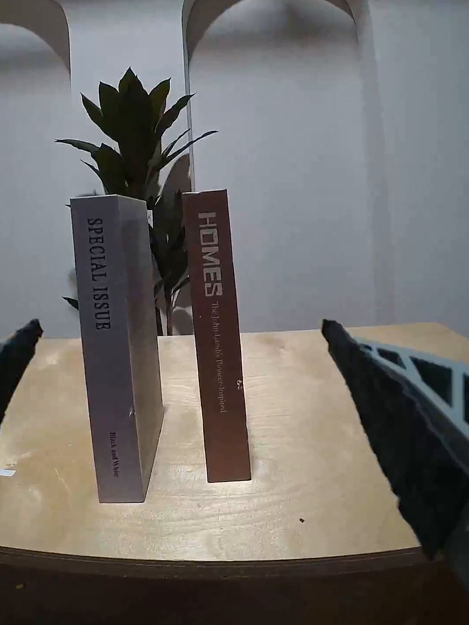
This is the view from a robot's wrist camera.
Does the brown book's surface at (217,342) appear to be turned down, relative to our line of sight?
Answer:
yes
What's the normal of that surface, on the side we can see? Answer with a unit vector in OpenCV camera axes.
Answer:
[0.05, 0.23, -0.97]
